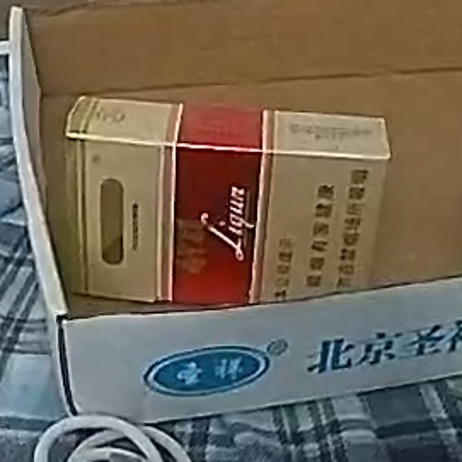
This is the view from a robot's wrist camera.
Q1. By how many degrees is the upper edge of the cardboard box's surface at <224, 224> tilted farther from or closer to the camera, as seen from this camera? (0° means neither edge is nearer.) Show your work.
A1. Normal (right, down, forward): [-0.05, 0.57, -0.82]
Result: 34 degrees closer

